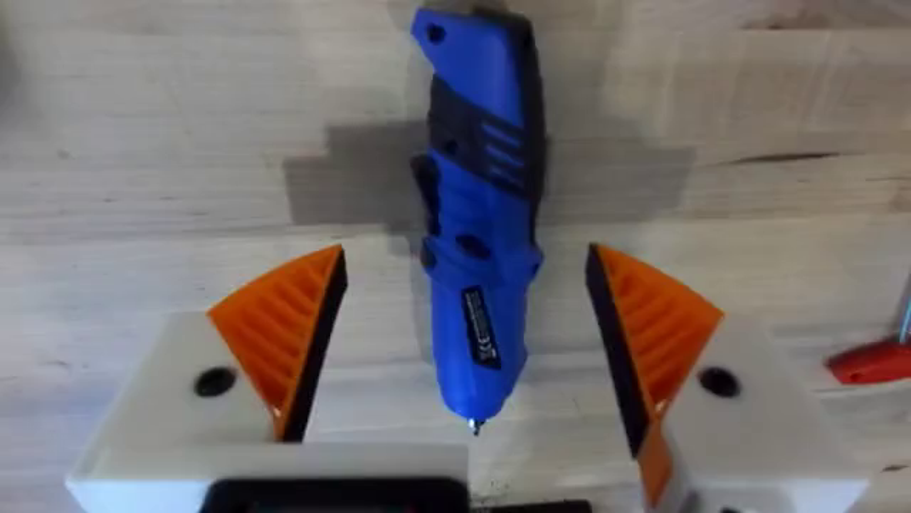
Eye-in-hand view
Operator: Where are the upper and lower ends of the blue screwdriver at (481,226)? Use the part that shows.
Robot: (491,9) and (472,435)
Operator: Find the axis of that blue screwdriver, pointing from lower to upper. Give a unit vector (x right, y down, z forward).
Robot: (0.01, -0.87, -0.49)
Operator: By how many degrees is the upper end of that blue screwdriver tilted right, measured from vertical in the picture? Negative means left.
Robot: 2
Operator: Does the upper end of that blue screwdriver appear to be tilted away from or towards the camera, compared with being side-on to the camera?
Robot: Towards the camera.
